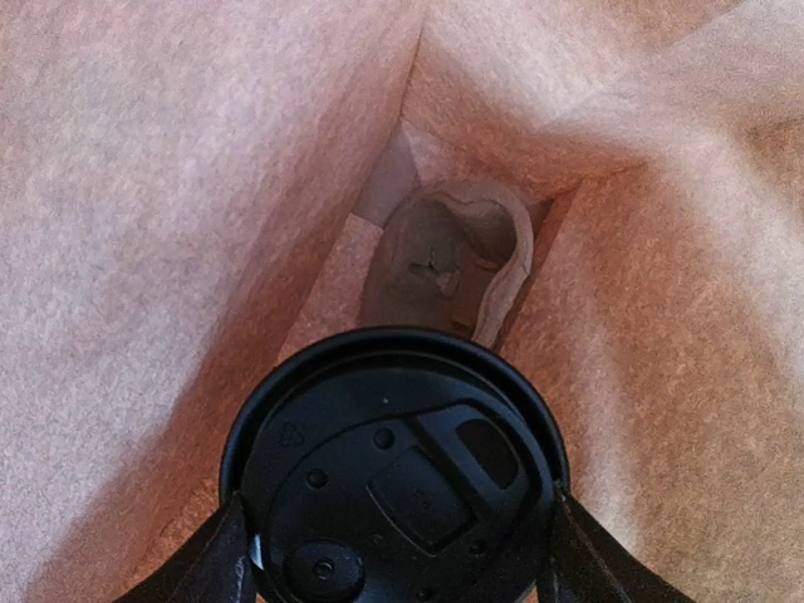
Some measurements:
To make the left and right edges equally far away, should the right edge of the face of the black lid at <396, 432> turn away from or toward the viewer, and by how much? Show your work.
Normal (right, down, forward): (0.00, -0.21, -0.98)
Result: turn it 1° away from the viewer
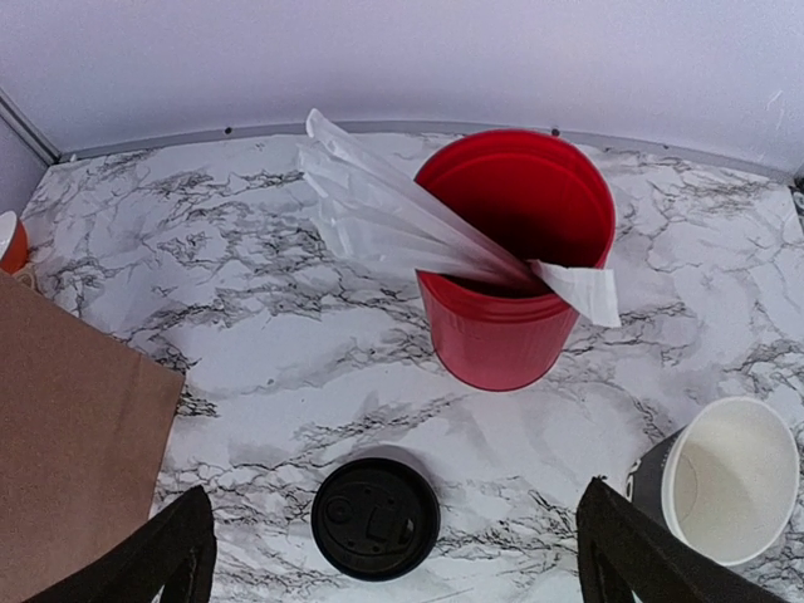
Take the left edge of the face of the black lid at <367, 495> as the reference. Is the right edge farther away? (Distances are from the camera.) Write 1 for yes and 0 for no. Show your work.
Normal (right, down, forward): (-0.18, -0.45, -0.88)
Result: 0
